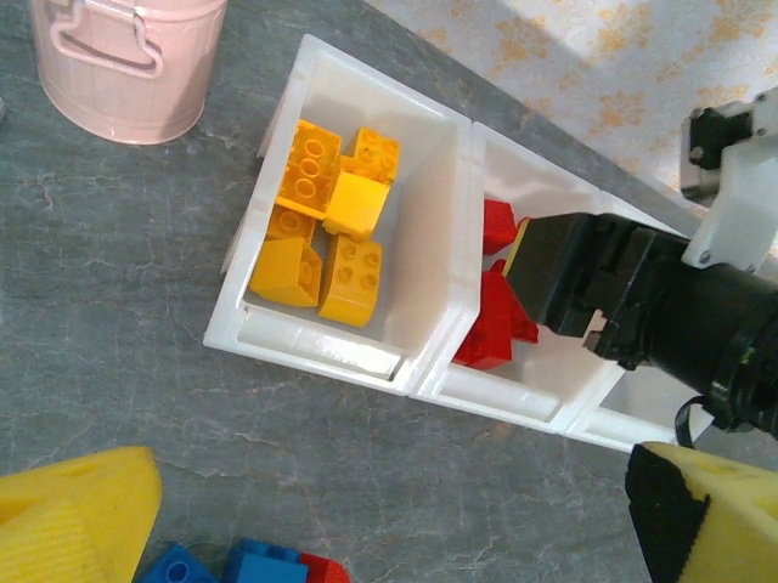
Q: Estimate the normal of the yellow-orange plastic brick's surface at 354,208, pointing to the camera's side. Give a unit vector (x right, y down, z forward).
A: x=0.14, y=0.54, z=-0.83
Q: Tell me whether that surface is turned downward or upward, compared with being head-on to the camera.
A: Down.
